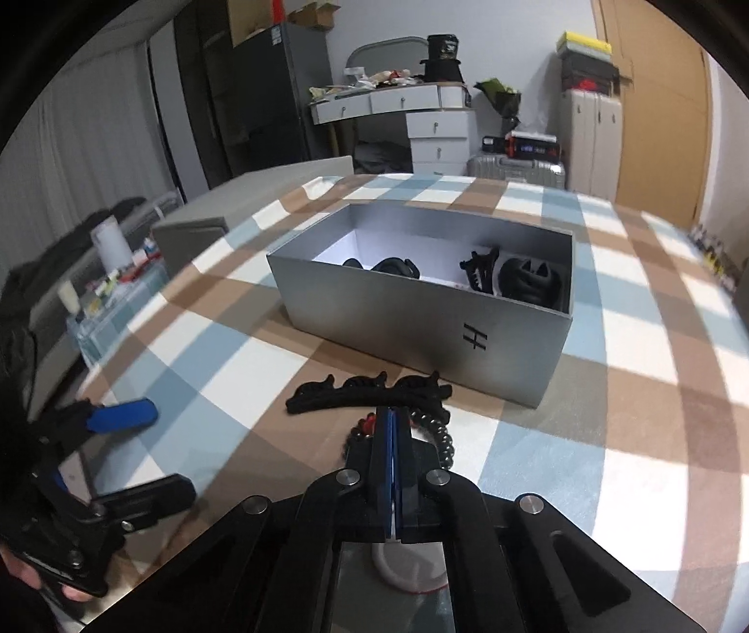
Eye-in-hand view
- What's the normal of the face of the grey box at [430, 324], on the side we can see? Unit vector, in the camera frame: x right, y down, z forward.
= (-0.52, 0.58, -0.62)
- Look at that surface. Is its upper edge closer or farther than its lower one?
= closer
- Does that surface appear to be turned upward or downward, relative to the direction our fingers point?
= downward
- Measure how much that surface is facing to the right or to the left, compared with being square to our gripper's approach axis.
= 33 degrees to the left
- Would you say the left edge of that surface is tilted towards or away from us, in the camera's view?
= away from us
